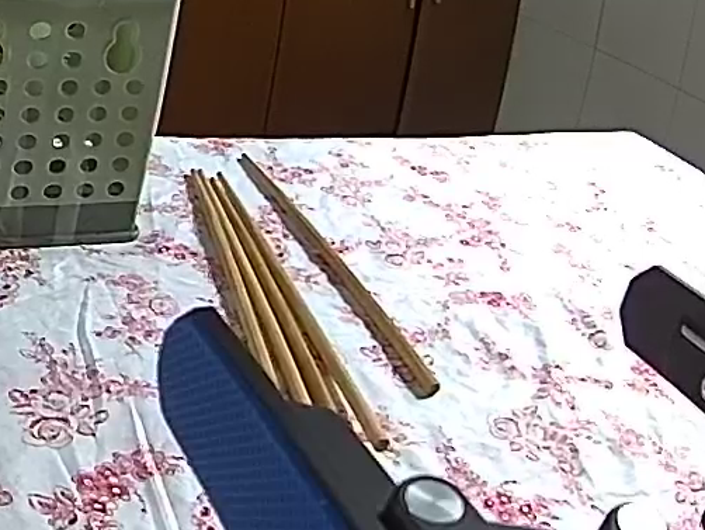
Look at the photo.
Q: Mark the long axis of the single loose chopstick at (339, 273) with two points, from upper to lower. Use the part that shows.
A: (238, 153) and (433, 396)
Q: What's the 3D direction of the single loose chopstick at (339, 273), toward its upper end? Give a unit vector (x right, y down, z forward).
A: (-0.46, -0.51, 0.73)
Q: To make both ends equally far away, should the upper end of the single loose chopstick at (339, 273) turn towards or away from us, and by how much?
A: Turn it 49 degrees towards us
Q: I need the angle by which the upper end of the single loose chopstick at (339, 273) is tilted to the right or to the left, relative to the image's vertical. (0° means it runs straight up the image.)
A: 39 degrees to the left
